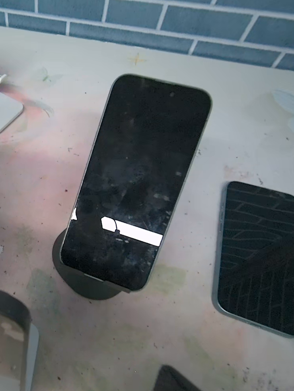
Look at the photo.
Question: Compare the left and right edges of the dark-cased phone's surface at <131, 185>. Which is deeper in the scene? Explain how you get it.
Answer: Normal (right, down, forward): (0.20, -0.05, -0.98)
Result: The right edge.

